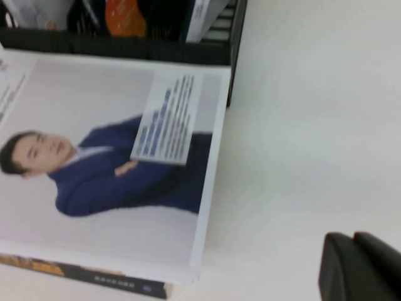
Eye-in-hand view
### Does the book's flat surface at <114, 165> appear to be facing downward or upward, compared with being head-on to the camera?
up

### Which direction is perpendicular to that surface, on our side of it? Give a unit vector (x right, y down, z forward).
x=-0.04, y=-0.57, z=-0.82

